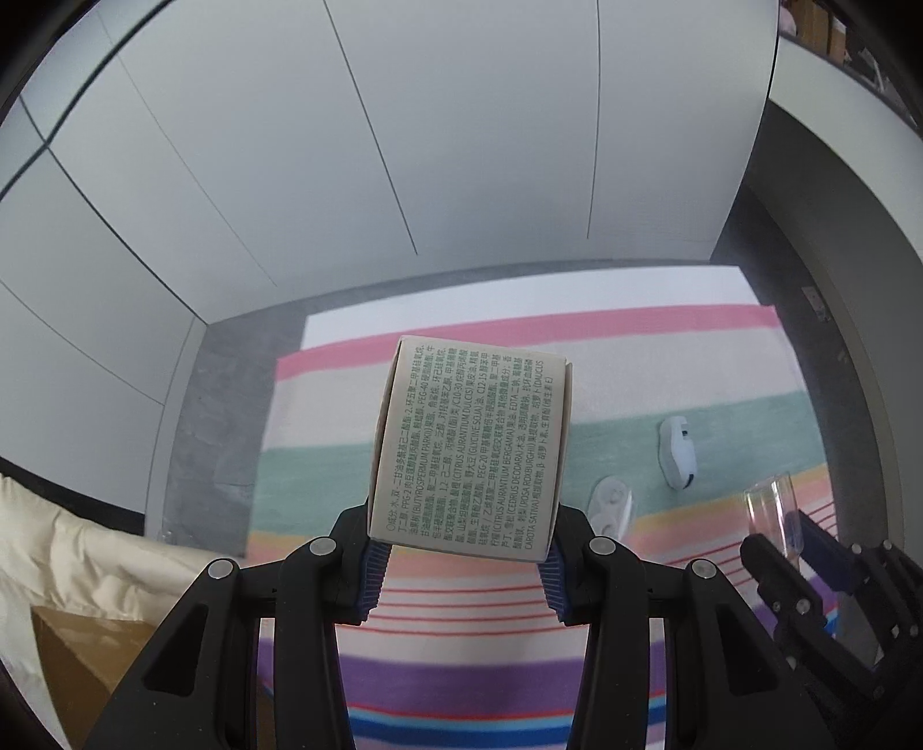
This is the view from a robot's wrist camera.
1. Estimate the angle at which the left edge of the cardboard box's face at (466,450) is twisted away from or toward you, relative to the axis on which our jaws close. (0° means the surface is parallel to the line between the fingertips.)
0 deg.
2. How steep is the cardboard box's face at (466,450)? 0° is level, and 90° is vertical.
13 deg.
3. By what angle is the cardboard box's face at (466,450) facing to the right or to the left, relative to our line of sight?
2 deg to the right.
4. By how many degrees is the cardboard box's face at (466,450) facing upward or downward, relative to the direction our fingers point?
33 deg upward.
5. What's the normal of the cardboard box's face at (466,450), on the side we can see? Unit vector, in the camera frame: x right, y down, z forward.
(0.02, -0.34, -0.94)
